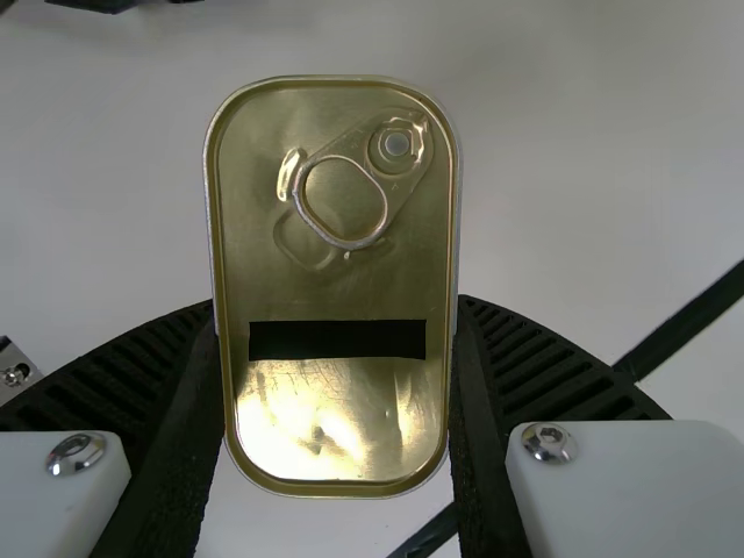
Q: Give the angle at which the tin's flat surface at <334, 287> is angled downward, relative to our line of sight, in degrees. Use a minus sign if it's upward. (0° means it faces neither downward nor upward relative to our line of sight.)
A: 11
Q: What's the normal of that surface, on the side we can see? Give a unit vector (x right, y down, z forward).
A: [0.01, 0.17, -0.98]
